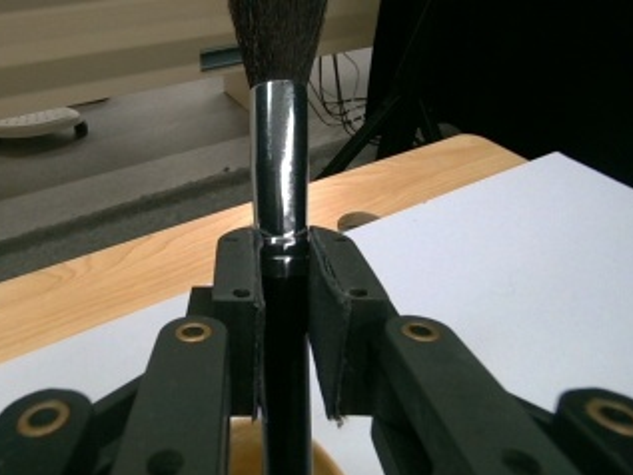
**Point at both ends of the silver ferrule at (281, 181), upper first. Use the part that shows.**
(278, 80) and (285, 276)

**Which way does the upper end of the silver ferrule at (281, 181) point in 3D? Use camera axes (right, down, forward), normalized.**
(-0.03, -1.00, -0.04)

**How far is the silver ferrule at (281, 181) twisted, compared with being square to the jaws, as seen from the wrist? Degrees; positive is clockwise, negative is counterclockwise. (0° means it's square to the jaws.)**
-2

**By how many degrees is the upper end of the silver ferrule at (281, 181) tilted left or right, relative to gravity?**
Left by 3 degrees.

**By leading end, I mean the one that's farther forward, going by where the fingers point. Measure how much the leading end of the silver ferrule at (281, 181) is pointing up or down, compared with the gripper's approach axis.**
Up by 75 degrees.

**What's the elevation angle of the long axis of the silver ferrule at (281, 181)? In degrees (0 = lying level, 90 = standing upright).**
55 degrees.

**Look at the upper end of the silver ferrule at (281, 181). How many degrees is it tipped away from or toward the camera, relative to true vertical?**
Away by 35 degrees.

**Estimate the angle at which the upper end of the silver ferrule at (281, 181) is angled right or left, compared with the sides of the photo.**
Left by 2 degrees.

